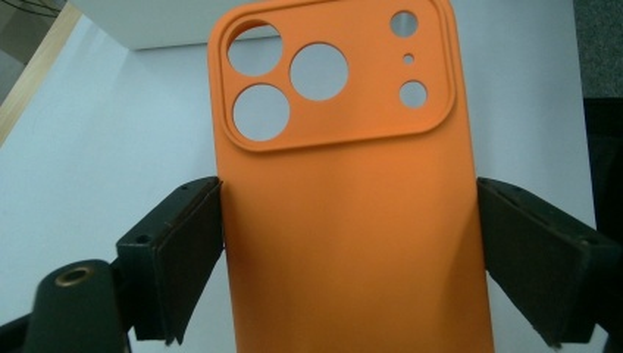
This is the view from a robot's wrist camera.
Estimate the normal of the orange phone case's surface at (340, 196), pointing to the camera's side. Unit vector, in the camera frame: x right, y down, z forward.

(-0.08, 0.00, -1.00)

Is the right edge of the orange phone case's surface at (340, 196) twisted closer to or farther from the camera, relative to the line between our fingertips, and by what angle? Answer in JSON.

{"direction": "closer", "degrees": 5}

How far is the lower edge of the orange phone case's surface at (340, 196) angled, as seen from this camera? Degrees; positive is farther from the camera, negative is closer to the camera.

4

